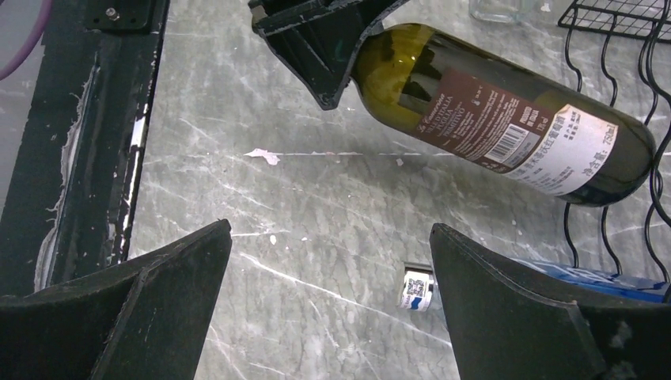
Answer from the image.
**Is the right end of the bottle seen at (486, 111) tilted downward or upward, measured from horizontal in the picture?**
Down

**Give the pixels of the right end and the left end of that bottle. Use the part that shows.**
(641, 184) and (359, 52)

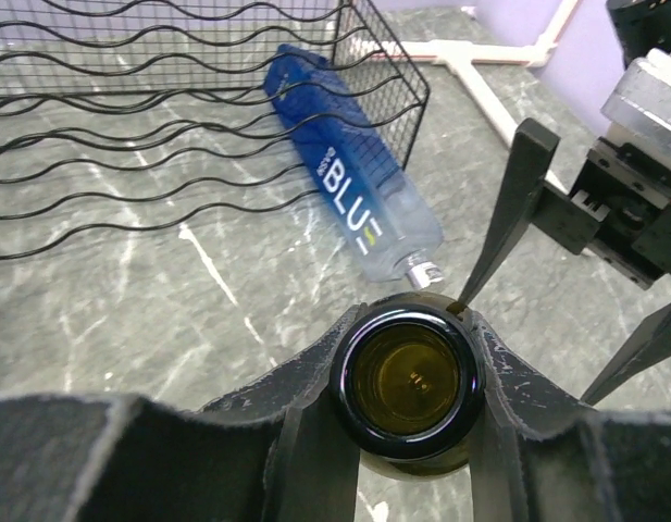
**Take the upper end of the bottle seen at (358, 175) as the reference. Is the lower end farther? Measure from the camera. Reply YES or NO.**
NO

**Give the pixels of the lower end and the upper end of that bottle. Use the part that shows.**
(427, 289) and (280, 45)

